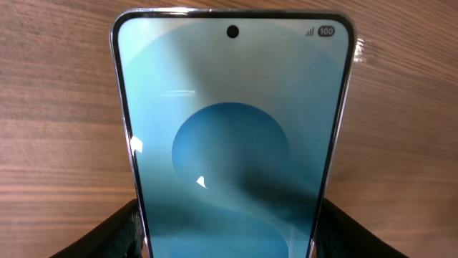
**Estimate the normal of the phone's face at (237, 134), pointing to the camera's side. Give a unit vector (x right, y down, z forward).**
x=-0.01, y=0.36, z=-0.93

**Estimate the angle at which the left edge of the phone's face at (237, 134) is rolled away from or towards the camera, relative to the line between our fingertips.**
0°.

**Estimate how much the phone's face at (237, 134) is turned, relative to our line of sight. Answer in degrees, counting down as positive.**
22

